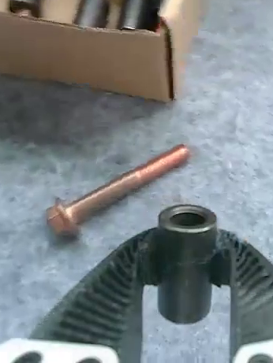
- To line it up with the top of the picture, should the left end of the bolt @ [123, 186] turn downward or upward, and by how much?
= turn it up by 30°
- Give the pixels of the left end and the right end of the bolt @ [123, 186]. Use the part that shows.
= [49, 227] and [188, 148]
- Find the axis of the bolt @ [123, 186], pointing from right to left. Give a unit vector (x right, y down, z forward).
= [-0.86, 0.50, -0.02]
